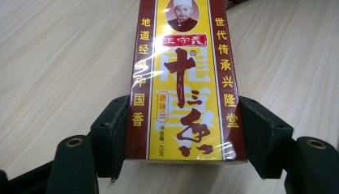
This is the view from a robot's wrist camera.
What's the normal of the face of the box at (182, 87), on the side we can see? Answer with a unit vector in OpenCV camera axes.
x=-0.01, y=-0.34, z=-0.94
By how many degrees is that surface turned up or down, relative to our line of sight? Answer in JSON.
{"direction": "up", "degrees": 23}
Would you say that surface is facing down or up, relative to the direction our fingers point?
Up.
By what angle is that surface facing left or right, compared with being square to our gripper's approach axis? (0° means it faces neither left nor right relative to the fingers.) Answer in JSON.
{"direction": "left", "degrees": 2}
